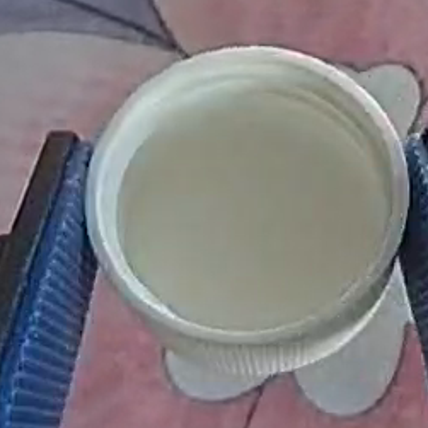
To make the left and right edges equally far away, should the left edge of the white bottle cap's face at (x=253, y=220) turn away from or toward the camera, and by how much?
Turn it toward the camera by 3°.

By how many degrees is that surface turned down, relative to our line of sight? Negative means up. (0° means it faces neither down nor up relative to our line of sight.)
-11

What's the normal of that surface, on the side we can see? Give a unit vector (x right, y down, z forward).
[-0.08, -0.20, -0.98]

